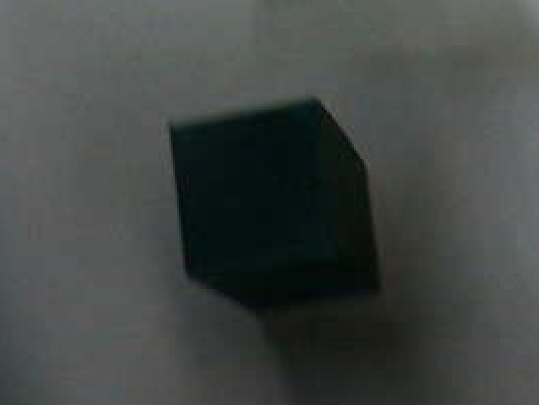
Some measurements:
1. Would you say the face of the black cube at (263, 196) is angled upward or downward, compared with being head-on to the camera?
Up
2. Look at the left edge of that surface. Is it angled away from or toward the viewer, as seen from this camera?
Away
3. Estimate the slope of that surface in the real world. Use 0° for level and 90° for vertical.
2°
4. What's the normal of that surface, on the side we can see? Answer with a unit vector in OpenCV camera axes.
[-0.38, -0.30, -0.87]
